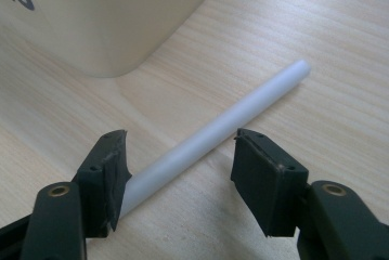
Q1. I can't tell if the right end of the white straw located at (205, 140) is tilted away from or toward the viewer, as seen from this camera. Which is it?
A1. Away

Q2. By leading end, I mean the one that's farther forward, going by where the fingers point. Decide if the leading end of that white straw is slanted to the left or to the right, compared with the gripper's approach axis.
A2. Right

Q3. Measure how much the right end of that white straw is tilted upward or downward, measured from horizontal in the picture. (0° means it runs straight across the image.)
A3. 36° up

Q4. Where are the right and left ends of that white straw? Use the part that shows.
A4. (308, 64) and (114, 206)

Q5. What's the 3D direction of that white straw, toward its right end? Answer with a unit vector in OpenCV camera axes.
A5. [0.76, -0.54, 0.36]

